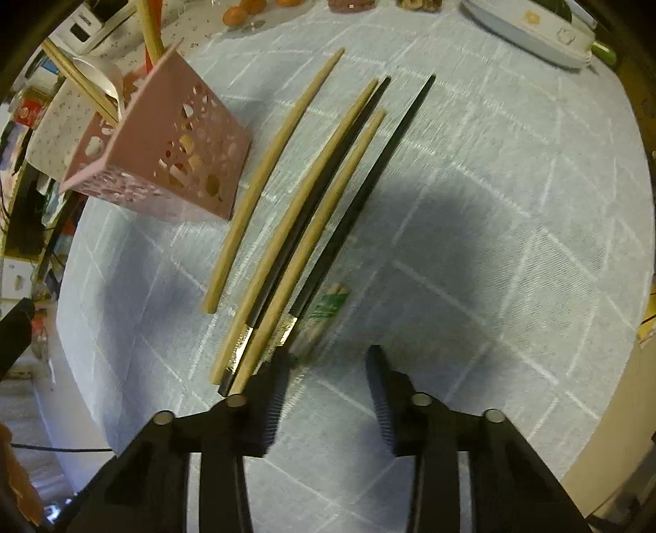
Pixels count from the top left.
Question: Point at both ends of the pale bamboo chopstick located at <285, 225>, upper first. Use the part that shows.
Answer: <376, 78> and <214, 384>

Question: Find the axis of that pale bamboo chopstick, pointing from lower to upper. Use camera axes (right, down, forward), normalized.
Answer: [0.45, -0.89, 0.06]

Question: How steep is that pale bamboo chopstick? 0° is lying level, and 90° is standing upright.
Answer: 1°

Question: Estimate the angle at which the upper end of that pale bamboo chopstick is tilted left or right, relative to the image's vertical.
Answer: 28° right

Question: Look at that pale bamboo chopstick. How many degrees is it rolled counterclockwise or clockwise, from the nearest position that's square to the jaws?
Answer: 27° clockwise

